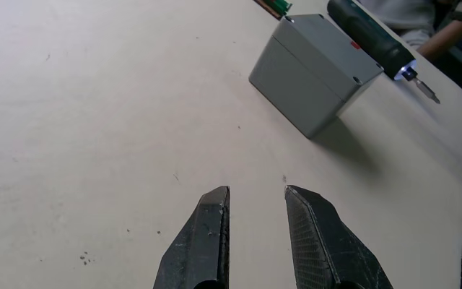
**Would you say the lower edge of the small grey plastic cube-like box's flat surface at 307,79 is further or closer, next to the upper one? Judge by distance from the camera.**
Further

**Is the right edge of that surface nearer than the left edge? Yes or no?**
Yes

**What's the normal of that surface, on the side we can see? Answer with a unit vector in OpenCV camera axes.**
[-0.61, 0.36, -0.71]

